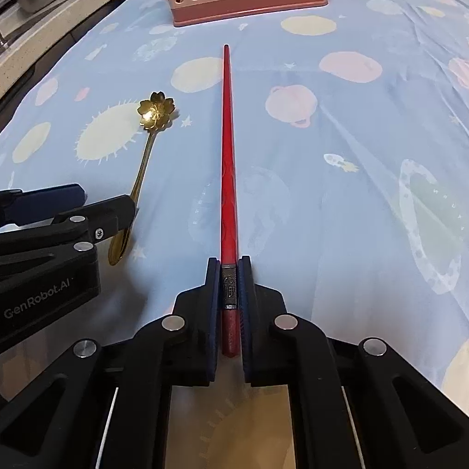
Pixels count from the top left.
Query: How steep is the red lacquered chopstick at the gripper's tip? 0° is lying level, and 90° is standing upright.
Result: 2 deg
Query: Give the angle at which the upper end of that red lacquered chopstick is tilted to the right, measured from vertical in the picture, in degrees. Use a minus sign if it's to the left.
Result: -1
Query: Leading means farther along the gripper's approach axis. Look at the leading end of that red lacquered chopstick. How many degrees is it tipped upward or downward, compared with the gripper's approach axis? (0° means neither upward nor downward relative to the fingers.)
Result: 41 deg up
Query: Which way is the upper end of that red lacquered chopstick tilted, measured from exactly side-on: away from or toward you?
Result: away
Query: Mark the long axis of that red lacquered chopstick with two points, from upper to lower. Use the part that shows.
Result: (226, 44) and (230, 357)
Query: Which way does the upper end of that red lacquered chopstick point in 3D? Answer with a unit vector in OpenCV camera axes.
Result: x=-0.02, y=-0.89, z=0.45
